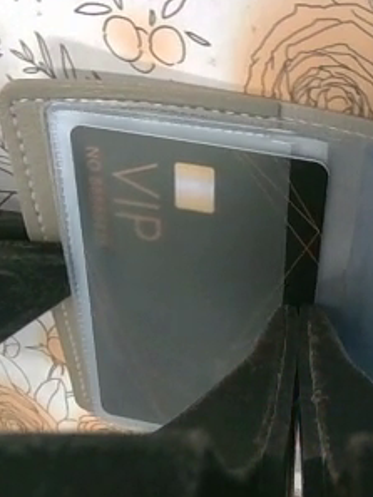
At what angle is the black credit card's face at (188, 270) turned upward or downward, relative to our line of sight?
36° down.

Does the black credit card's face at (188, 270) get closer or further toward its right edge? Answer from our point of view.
Closer.

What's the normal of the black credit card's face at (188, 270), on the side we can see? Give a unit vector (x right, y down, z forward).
(-0.32, 0.53, -0.79)

